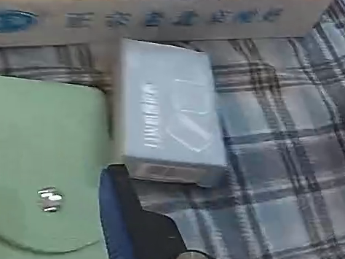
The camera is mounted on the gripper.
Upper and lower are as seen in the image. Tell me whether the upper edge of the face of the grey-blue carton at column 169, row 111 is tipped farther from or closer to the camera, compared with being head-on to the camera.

Farther

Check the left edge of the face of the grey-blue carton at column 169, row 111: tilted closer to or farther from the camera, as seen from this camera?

Closer

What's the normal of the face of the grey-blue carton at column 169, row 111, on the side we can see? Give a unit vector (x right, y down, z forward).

(0.34, -0.49, -0.80)

